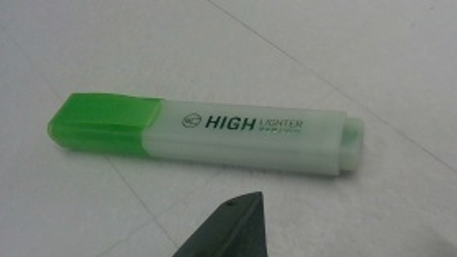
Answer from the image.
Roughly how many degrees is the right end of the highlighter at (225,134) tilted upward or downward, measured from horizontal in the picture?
6° downward.
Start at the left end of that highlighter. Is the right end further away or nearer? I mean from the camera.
Nearer.
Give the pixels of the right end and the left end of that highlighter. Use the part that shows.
(362,148) and (47,116)
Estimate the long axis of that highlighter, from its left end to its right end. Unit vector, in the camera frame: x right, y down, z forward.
[0.91, 0.07, -0.42]
